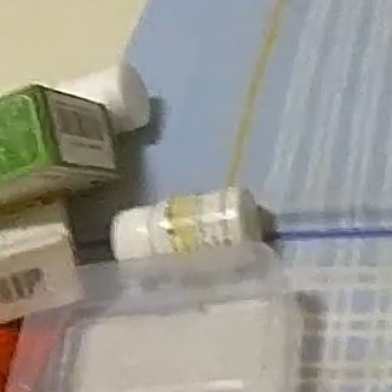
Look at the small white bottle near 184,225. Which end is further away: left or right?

left

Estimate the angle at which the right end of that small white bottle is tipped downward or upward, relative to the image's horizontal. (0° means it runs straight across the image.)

up by 10°

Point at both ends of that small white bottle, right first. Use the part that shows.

260,211 and 108,239

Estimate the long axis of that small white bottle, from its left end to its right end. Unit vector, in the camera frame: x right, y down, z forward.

(0.94, -0.18, -0.30)

